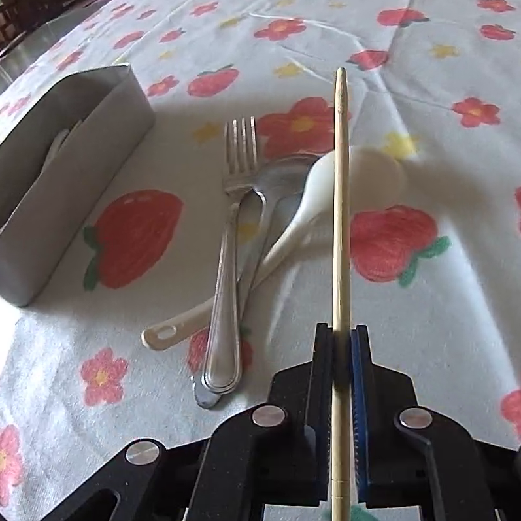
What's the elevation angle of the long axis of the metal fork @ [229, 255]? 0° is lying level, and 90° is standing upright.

2°

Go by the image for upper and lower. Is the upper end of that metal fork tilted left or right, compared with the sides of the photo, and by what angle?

Right by 5°

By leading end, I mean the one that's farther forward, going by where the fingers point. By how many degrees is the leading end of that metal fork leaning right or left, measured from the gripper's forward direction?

Left by 6°

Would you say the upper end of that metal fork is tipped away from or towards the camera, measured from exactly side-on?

Away

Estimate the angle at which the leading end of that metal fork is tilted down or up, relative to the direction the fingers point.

Up by 37°

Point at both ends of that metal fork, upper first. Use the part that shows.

[247, 116] and [220, 395]

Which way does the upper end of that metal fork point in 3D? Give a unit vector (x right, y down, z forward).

(0.03, -0.81, 0.58)

